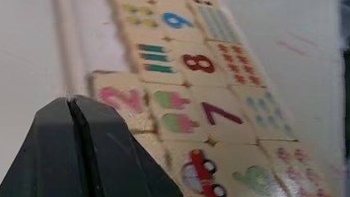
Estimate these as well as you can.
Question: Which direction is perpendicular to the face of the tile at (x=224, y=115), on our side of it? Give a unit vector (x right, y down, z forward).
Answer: [0.47, -0.61, -0.64]

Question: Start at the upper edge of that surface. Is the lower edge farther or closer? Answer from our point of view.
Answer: closer

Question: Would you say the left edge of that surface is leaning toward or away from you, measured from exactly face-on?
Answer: toward

